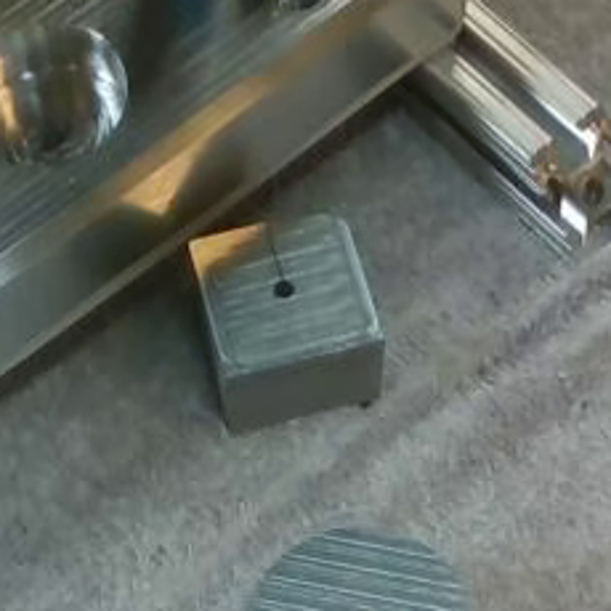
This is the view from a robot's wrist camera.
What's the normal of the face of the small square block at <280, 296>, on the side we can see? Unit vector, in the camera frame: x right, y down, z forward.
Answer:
[-0.06, -0.52, -0.85]
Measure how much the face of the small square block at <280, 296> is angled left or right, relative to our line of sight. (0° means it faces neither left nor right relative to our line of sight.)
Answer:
5 degrees left
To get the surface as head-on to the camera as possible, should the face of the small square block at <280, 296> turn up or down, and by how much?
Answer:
turn it 32 degrees down
